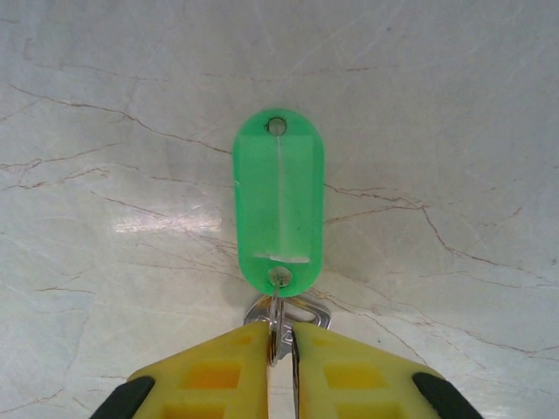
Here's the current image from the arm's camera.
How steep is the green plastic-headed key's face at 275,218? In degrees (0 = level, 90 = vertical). 5 degrees.
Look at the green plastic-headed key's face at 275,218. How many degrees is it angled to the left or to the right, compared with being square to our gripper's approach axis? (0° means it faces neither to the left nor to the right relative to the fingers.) To the left by 3 degrees.
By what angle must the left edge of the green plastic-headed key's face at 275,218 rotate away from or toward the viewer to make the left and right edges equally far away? Turn it toward the viewer by 3 degrees.
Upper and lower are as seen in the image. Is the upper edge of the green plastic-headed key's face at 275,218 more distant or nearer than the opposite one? Nearer.
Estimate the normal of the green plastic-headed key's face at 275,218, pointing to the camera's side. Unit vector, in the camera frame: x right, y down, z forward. (-0.05, 0.32, -0.95)
